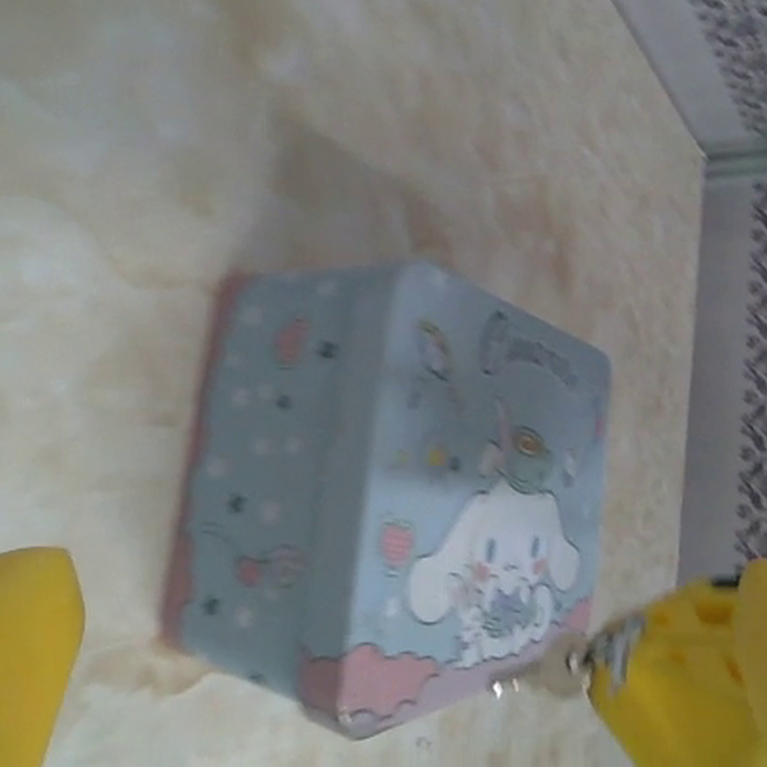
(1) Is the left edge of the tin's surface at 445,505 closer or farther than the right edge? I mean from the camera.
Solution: closer
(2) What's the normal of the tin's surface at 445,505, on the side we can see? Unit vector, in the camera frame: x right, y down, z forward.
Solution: x=0.80, y=0.06, z=-0.60
